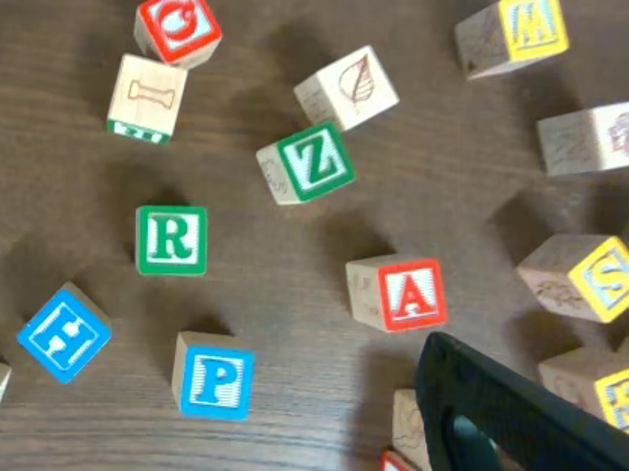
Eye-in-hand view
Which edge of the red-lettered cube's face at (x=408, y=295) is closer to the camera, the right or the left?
the left edge

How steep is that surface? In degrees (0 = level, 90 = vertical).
0 deg

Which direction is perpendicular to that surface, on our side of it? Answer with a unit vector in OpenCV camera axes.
(0.38, 0.02, -0.92)

